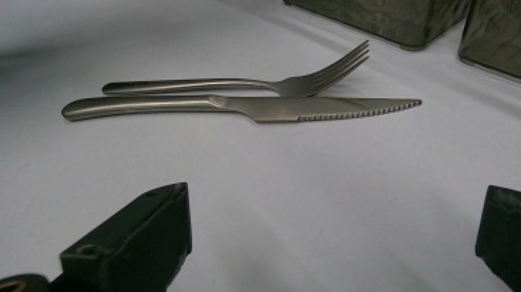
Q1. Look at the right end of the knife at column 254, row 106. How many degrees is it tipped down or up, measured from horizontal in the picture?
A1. down by 1 degree

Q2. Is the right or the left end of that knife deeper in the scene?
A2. left

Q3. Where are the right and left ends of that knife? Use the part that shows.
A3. column 419, row 111 and column 60, row 102

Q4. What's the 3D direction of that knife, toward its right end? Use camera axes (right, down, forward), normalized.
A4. x=0.95, y=0.04, z=-0.30

